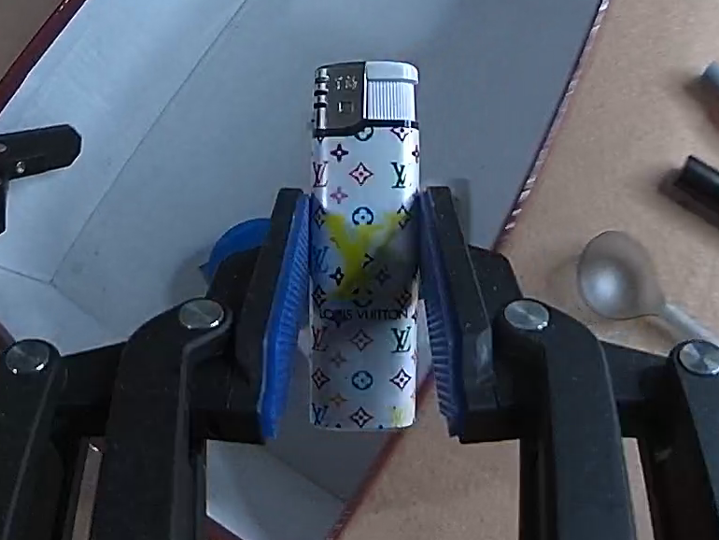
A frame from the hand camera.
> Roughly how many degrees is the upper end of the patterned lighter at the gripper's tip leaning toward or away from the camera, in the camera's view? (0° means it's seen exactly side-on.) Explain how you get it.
Ends: upper (x=363, y=62); lower (x=369, y=430)
Axis, lower to upper (right, down, forward): (-0.01, -0.99, -0.14)
Result: toward the camera by 6 deg
